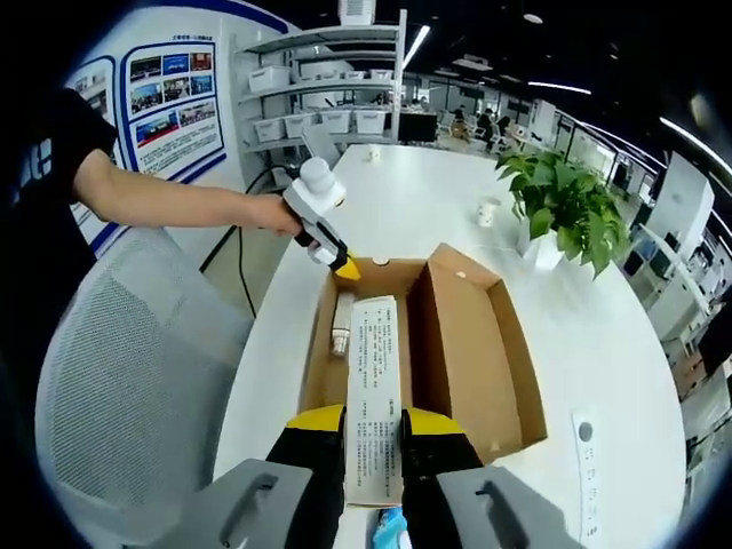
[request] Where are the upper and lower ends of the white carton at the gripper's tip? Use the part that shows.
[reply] column 378, row 295 and column 370, row 506
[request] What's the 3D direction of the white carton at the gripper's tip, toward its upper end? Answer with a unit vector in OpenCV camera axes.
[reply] x=0.06, y=-0.76, z=0.65
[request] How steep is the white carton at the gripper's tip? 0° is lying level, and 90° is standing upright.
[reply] 7°
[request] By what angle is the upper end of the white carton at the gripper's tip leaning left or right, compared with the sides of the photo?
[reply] 2° right
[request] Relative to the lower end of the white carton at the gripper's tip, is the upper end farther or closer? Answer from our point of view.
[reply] farther
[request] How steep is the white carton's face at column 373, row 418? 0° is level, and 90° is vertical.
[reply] 10°
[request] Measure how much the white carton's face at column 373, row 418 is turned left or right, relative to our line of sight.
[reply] 6° left
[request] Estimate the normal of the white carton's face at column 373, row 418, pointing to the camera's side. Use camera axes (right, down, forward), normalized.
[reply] x=-0.13, y=-0.65, z=-0.75
